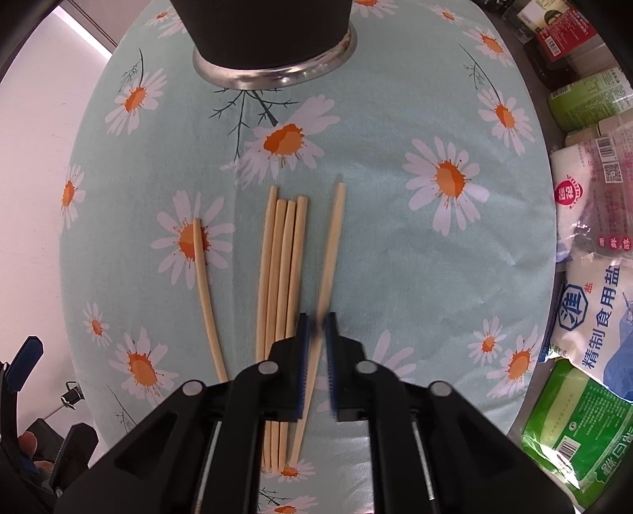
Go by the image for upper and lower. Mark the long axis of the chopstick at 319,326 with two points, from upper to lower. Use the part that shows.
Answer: 342,182 and 294,466
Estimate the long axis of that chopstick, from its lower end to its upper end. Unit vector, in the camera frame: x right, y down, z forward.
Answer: [0.15, -0.99, -0.04]
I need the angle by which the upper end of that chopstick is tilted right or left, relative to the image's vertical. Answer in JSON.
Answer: {"direction": "right", "degrees": 10}
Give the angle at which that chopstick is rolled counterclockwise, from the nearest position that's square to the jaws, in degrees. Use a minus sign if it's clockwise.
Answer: -9
